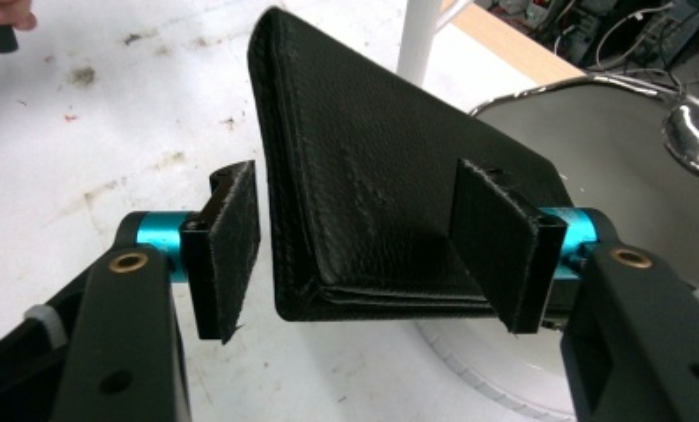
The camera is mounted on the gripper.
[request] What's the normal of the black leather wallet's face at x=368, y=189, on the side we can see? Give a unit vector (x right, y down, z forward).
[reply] (0.60, -0.41, -0.69)
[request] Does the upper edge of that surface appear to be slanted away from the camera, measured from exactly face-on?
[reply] Yes.
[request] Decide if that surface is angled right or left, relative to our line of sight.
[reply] Right.
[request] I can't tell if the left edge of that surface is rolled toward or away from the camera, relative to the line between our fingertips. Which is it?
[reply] Toward.
